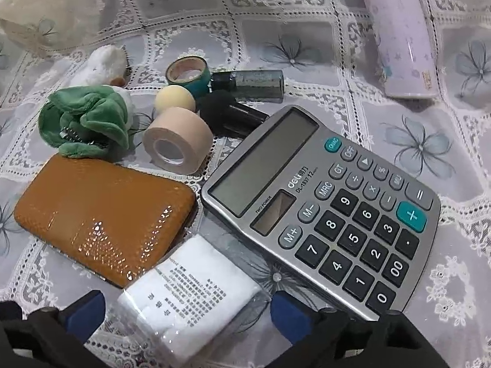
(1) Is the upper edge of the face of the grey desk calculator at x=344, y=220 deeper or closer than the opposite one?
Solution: Deeper
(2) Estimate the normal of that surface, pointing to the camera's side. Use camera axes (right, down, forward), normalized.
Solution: [-0.04, -0.60, -0.80]
